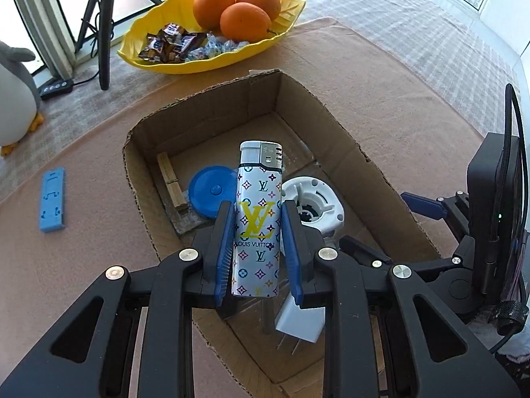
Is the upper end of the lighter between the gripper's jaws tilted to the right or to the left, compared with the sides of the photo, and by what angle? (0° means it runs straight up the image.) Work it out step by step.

Ends: upper x=258, y=140; lower x=254, y=297
Result: to the right by 1 degree

